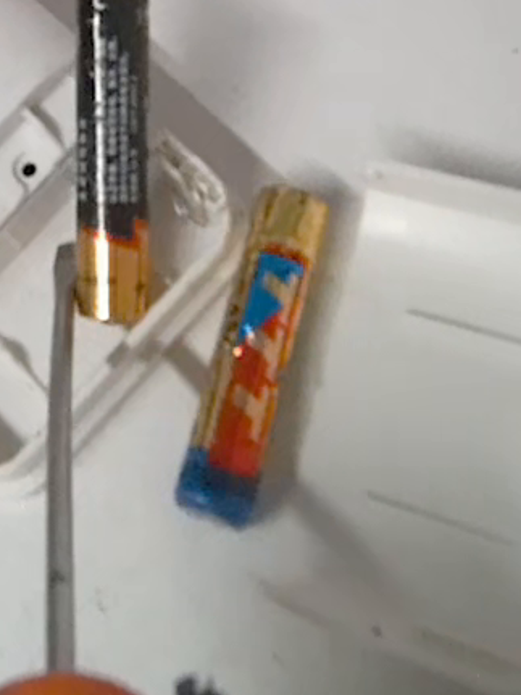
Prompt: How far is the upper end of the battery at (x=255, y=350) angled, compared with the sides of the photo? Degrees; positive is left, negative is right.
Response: -15

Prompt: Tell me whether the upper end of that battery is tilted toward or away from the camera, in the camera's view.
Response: Away.

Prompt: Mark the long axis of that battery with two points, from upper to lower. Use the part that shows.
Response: (x=297, y=188) and (x=210, y=517)

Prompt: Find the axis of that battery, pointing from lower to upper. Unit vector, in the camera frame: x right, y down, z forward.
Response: x=0.28, y=-0.94, z=0.18

